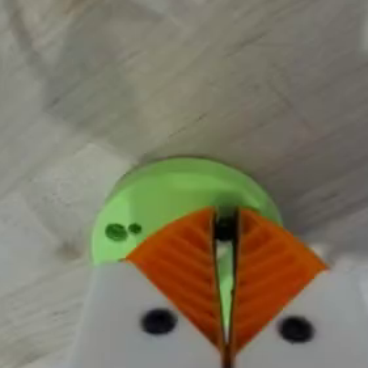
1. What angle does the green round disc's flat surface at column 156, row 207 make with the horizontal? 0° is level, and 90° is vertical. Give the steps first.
Normal (right, down, forward): x=-0.13, y=0.43, z=-0.89
Up: x=-0.12, y=0.47, z=-0.87
Result: 3°
